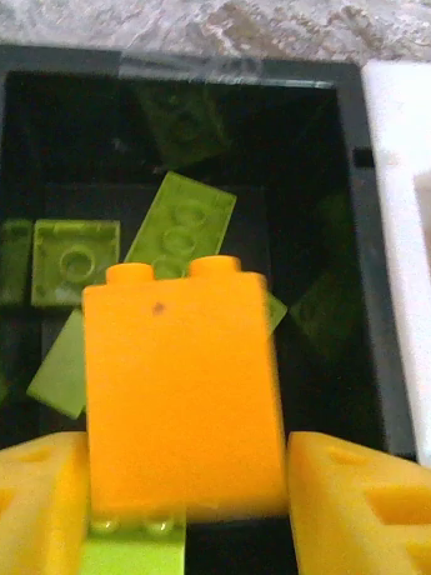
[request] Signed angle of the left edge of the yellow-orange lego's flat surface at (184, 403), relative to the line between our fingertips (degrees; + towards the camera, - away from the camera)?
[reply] 0
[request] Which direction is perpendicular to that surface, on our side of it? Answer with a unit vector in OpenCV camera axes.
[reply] x=0.05, y=-0.15, z=-0.99
